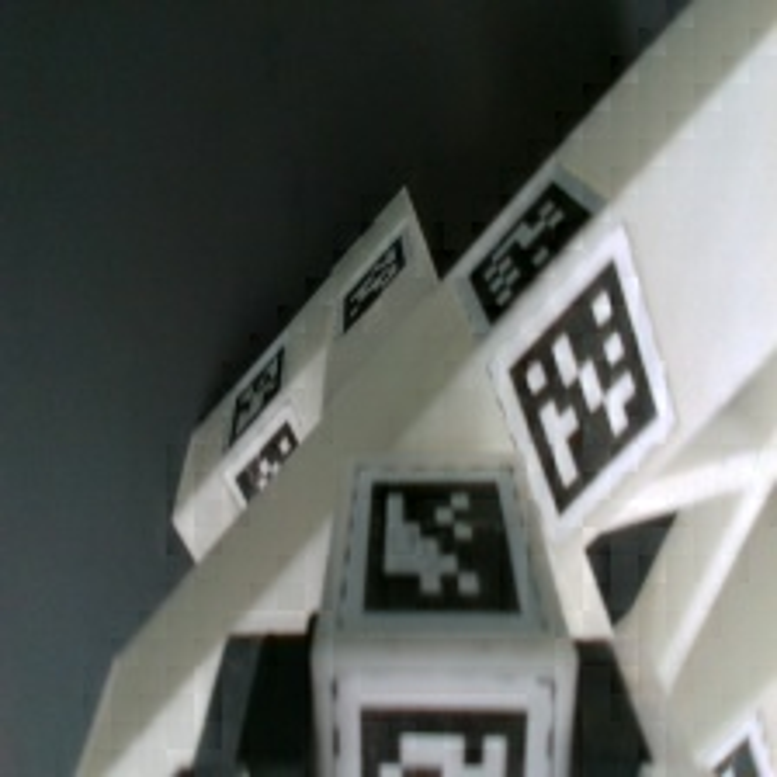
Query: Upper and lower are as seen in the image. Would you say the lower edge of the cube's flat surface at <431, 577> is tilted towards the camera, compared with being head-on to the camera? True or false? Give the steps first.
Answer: Normal (right, down, forward): x=0.00, y=-0.92, z=-0.39
Result: true
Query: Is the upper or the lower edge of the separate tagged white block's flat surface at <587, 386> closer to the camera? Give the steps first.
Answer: Normal (right, down, forward): x=0.05, y=0.35, z=-0.94
Result: the upper edge
